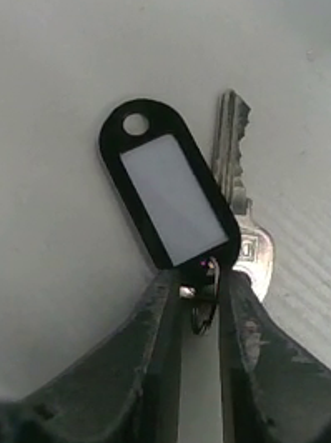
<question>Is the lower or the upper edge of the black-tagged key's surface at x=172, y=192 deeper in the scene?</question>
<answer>Upper</answer>
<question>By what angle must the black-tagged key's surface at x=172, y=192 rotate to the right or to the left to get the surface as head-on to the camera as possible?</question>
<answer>Turn it left by 3°</answer>
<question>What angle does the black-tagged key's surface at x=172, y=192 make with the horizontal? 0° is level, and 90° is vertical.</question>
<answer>5°</answer>
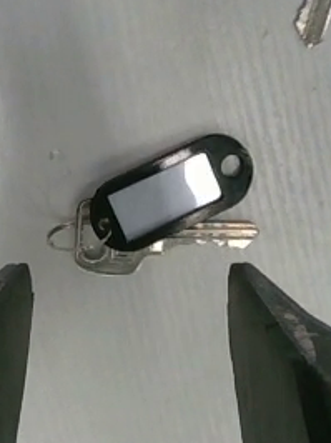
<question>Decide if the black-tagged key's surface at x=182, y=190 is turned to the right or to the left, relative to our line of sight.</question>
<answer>Right</answer>
